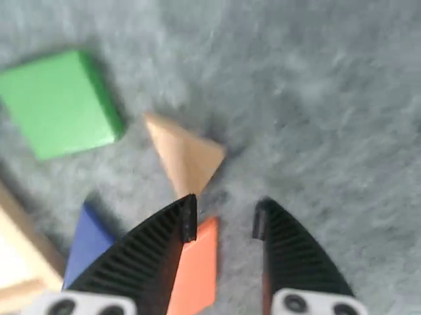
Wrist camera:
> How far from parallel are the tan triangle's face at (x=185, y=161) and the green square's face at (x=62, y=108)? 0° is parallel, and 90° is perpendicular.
1 deg
